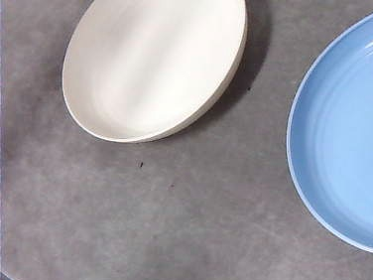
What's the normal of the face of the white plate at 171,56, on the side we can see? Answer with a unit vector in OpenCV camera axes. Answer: [-0.58, -0.45, -0.68]
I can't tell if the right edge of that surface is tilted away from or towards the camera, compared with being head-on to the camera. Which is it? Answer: towards
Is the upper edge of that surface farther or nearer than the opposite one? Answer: farther
